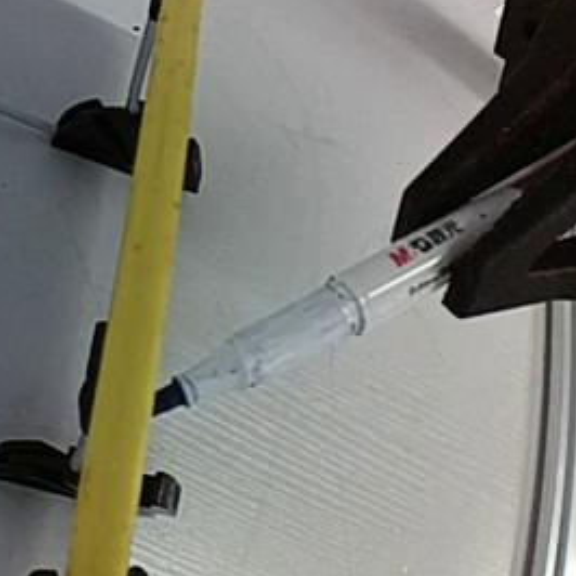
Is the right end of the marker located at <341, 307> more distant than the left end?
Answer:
Yes
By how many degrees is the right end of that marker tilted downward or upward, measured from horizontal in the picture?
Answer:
Up by 31°
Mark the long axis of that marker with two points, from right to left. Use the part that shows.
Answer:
<520, 192> and <156, 412>
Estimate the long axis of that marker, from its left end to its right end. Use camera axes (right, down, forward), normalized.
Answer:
[0.82, -0.46, 0.36]
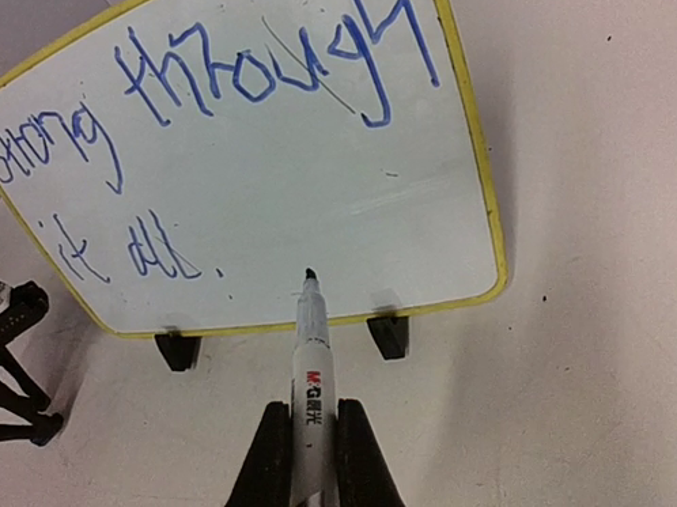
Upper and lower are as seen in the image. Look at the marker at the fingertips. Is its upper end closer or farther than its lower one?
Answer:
Farther
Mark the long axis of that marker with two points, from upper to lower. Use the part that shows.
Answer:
<311, 269> and <316, 506>
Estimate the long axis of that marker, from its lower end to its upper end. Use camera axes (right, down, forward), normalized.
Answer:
[-0.06, -0.55, 0.84]
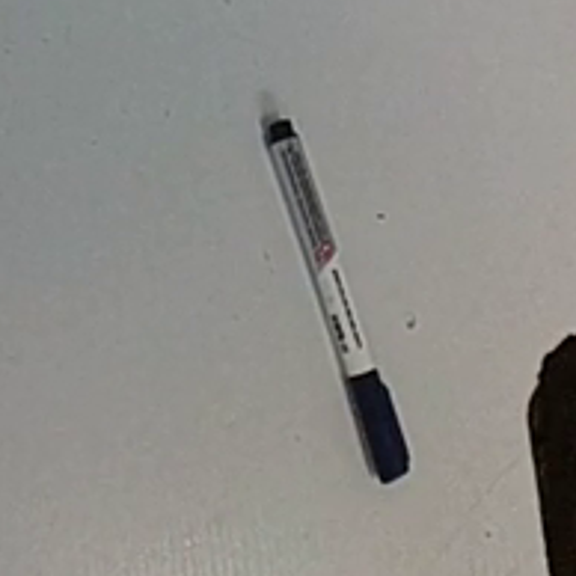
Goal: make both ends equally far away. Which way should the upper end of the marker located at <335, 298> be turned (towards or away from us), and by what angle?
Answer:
0°
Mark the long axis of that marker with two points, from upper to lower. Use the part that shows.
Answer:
<273, 116> and <396, 480>
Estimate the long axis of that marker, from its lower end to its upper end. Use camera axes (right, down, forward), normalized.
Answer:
[-0.32, -0.95, 0.03]
